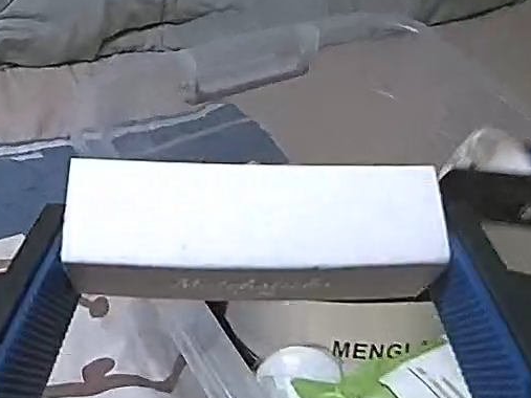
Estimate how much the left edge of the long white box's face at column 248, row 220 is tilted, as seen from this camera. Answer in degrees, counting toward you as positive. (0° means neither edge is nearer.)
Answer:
4
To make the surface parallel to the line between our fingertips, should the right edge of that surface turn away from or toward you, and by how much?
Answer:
Turn it toward me by 3°.
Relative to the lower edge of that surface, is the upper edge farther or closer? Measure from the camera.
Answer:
Farther.
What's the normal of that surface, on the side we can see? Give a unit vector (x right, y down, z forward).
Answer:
[0.08, -0.45, -0.89]
